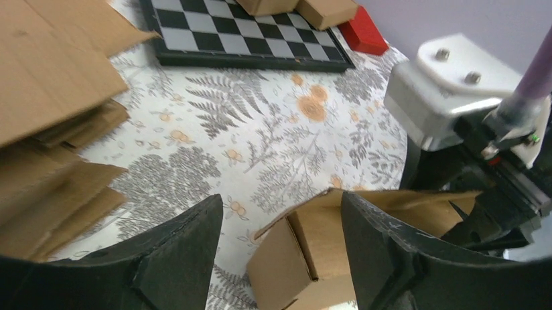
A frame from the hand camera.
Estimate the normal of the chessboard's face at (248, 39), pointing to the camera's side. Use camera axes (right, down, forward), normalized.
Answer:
(0.40, -0.52, -0.76)
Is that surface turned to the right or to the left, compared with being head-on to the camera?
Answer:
to the right
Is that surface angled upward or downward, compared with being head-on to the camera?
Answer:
upward
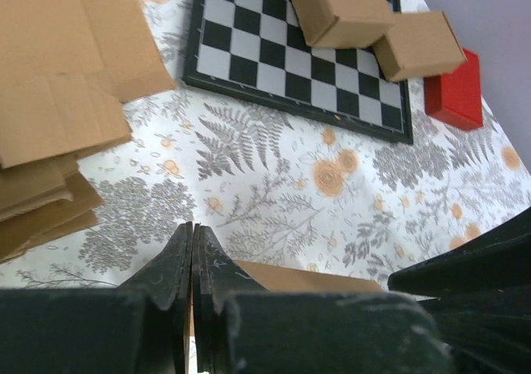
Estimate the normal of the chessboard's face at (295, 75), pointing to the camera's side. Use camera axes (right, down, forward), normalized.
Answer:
(0.48, -0.25, -0.84)
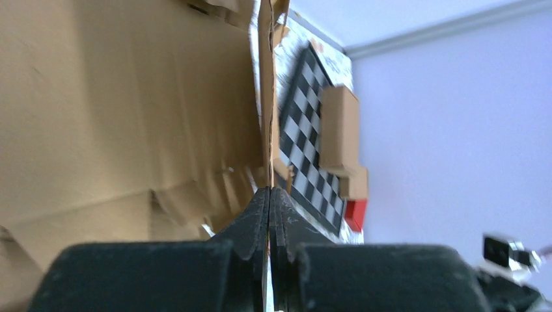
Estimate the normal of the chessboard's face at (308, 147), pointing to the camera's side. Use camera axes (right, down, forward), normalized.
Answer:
(0.82, -0.06, -0.57)
